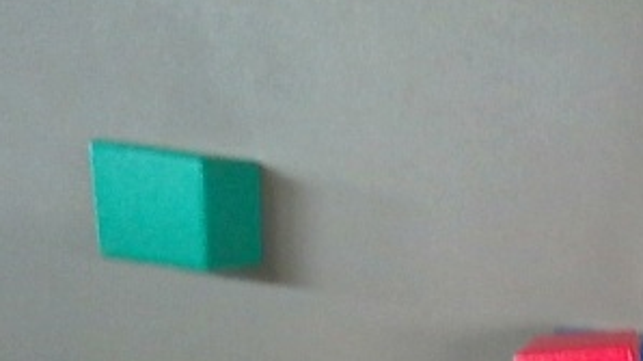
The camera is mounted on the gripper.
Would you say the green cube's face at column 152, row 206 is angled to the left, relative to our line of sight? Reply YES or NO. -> YES
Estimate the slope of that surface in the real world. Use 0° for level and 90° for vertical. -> 1°
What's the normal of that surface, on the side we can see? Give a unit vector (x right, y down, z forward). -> (-0.40, -0.01, -0.92)
